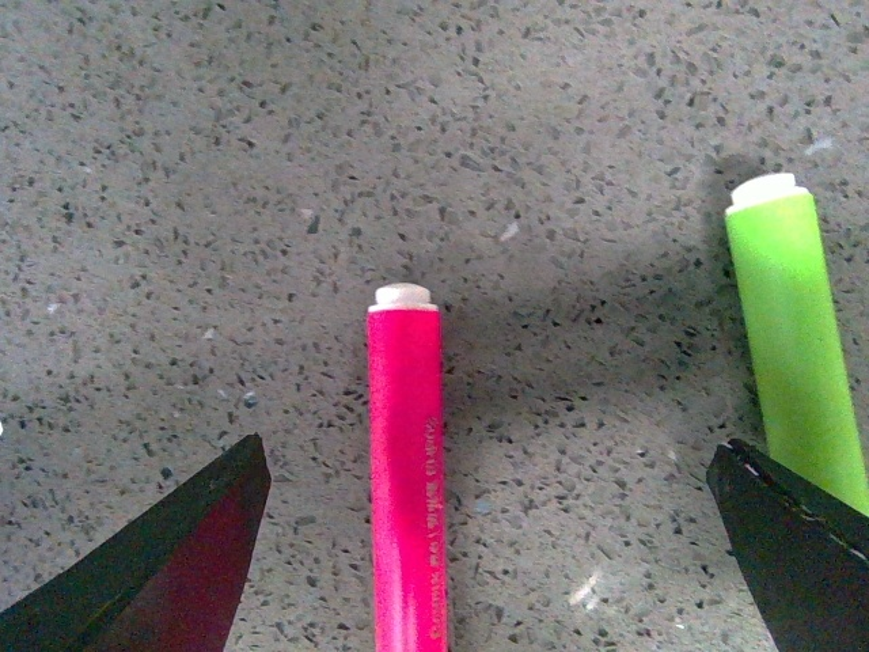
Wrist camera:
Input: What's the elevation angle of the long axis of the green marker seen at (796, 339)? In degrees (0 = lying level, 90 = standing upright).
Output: 1°
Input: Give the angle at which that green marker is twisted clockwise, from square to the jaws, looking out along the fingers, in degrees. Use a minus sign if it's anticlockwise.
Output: -10
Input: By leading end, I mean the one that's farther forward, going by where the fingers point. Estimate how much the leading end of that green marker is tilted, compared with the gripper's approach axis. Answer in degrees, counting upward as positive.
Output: 56
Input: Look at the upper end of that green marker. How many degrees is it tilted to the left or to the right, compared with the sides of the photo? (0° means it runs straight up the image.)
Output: 9° to the left
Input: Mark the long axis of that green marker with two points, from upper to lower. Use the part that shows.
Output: (768, 174) and (824, 513)
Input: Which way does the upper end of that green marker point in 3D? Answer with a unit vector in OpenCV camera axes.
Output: (-0.12, -0.99, 0.07)
